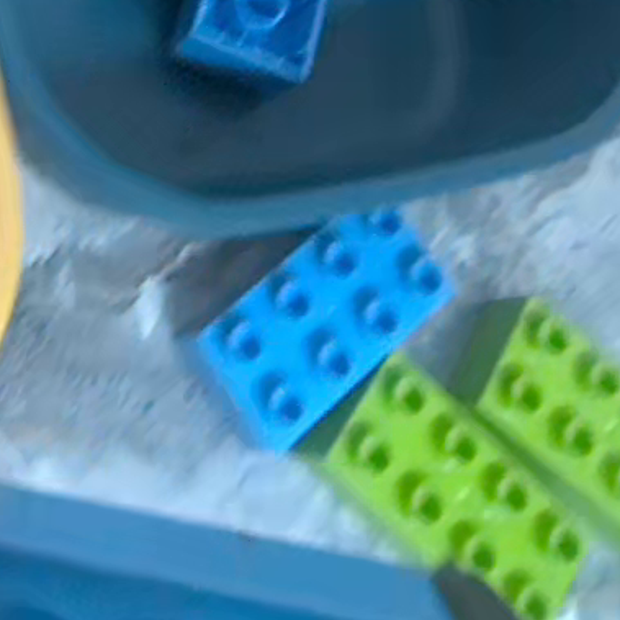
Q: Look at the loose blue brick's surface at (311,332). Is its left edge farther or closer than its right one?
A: Closer
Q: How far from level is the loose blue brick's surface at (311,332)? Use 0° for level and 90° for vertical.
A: 1°
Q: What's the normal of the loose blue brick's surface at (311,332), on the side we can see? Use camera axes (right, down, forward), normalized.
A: (0.43, -0.07, -0.90)
